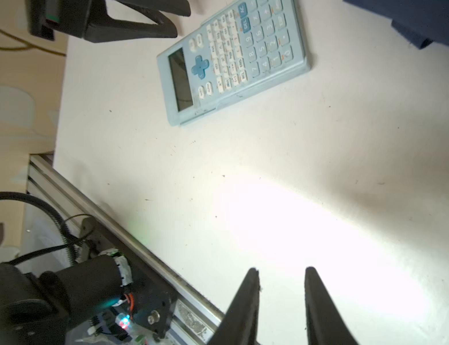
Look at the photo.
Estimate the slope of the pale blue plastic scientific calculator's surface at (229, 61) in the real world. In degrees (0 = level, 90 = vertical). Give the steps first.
Normal (right, down, forward): (-0.64, 0.08, -0.77)
Up: (-0.61, 0.07, -0.79)
Result: 2°.
